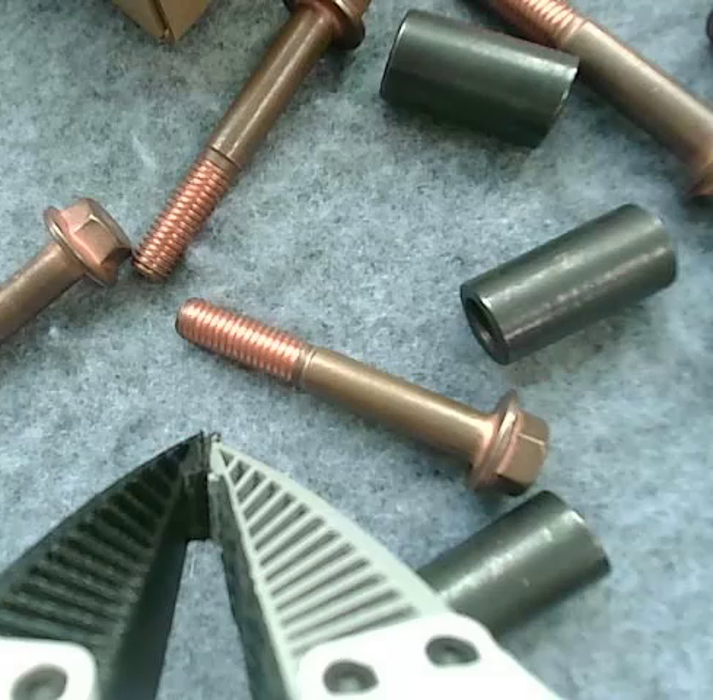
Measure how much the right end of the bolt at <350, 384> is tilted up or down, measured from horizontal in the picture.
Down by 23 deg.

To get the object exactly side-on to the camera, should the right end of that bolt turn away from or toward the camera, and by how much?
Turn it away from the camera by 7 deg.

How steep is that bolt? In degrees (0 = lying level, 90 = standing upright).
6 deg.

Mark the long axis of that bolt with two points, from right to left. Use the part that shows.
<542, 465> and <178, 311>

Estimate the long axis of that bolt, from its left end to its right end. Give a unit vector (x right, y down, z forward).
(0.92, 0.38, -0.12)

